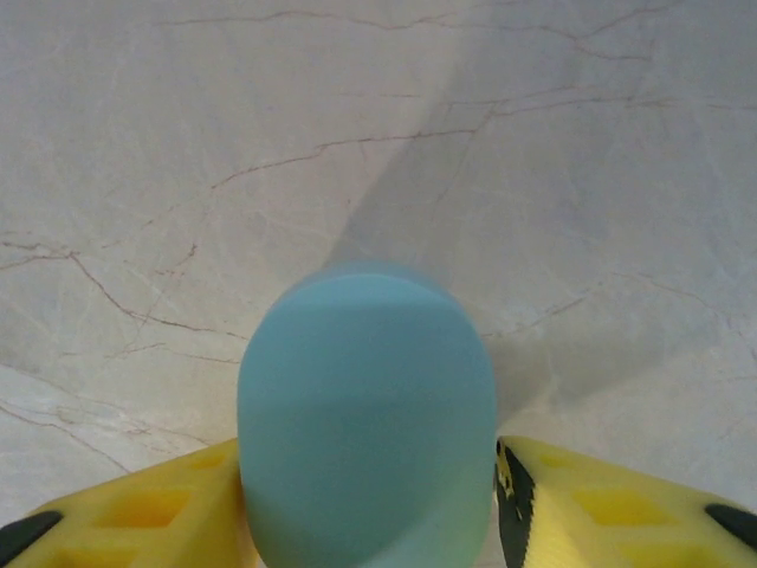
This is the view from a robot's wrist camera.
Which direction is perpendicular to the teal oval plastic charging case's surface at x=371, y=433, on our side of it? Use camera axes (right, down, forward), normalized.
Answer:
x=0.00, y=0.11, z=-0.99
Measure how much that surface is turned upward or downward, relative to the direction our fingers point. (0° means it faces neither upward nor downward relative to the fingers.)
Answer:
Upward by 20°.
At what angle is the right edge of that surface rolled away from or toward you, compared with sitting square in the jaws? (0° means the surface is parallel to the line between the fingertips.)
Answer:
0°.
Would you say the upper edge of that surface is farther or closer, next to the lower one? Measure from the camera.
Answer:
Closer.
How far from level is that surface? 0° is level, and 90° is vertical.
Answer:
5°.
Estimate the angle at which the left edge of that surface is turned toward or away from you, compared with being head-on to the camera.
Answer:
Away from me by 1°.
